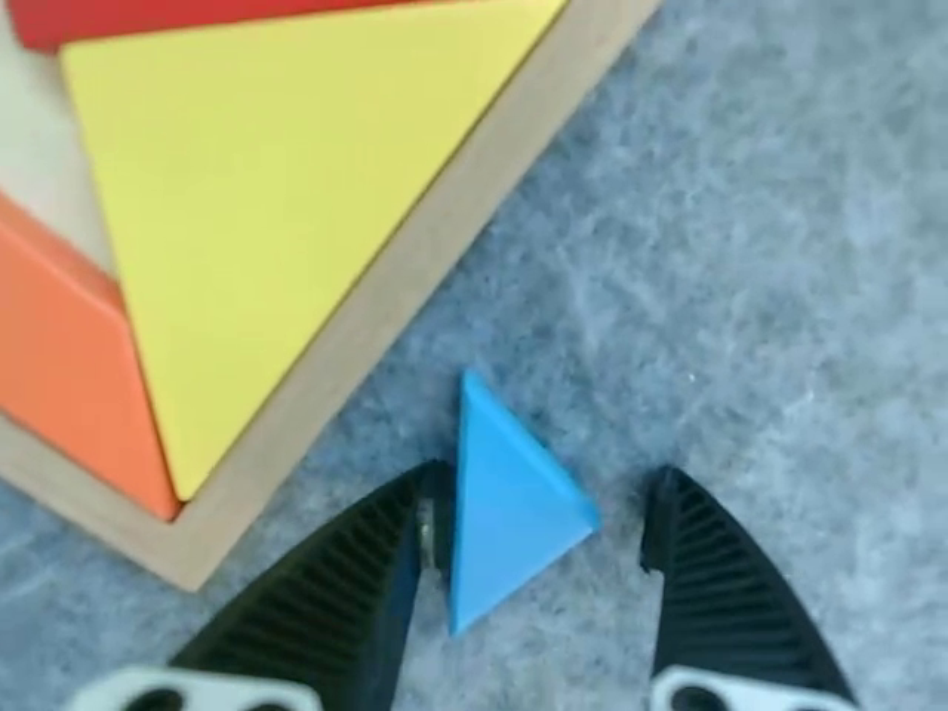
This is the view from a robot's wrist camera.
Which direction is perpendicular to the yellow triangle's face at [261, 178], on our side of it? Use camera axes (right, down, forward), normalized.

x=0.01, y=0.30, z=-0.95

